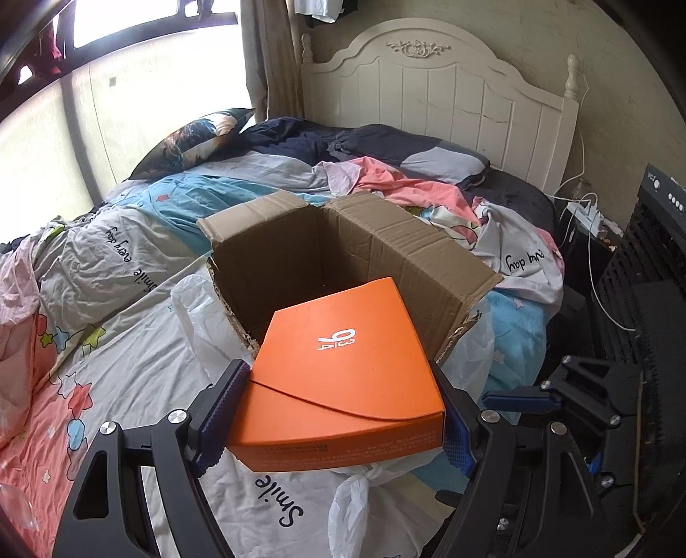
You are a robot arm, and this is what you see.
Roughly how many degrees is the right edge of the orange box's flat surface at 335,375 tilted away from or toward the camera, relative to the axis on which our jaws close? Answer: 15° toward the camera.
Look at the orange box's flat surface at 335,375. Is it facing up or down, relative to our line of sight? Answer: Up.
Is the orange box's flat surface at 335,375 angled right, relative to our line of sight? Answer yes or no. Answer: No.
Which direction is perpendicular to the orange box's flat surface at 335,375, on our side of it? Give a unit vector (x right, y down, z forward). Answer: [-0.24, -0.87, -0.44]
